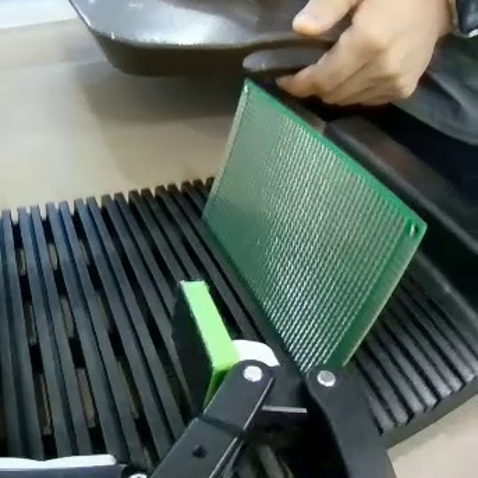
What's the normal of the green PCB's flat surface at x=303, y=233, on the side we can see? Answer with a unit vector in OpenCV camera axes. (-0.83, -0.01, -0.55)
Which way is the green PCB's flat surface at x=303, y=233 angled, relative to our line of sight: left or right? left
